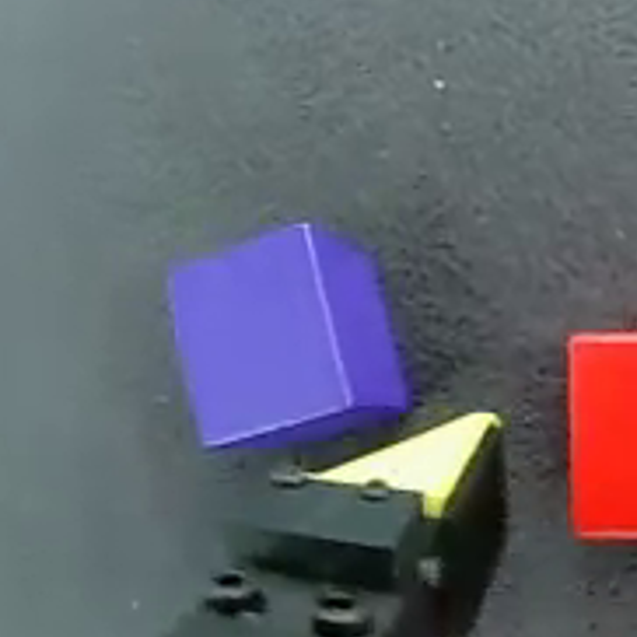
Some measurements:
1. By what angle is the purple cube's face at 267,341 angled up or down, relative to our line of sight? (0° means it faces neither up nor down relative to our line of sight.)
Up by 6°
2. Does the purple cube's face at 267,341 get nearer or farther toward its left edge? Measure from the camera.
Farther
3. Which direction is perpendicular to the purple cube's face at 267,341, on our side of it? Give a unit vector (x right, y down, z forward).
[-0.43, -0.12, -0.89]
